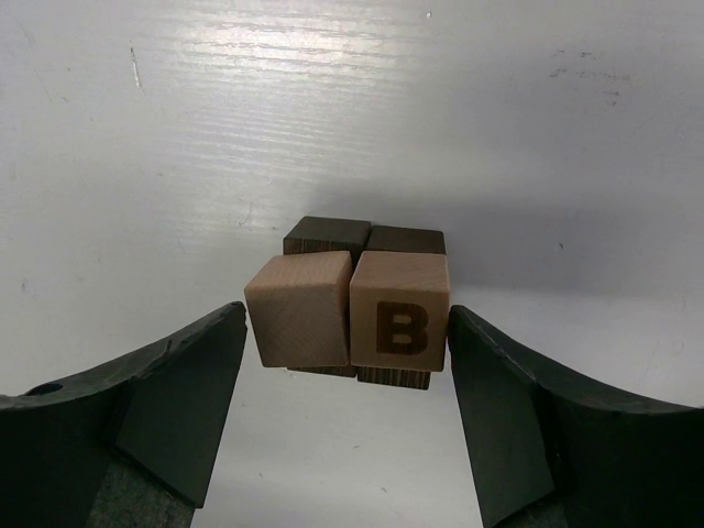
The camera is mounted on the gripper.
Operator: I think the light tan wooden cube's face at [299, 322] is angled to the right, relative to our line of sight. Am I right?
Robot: No
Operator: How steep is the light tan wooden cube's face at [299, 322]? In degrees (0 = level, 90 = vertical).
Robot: 4 deg
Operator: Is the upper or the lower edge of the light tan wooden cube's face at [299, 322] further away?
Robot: Lower
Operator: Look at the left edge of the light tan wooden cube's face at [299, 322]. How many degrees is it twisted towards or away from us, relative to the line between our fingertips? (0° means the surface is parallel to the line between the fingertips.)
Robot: Away by 6 deg
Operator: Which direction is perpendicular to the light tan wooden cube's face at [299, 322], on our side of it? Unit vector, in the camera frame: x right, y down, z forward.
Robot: x=-0.14, y=0.32, z=-0.94
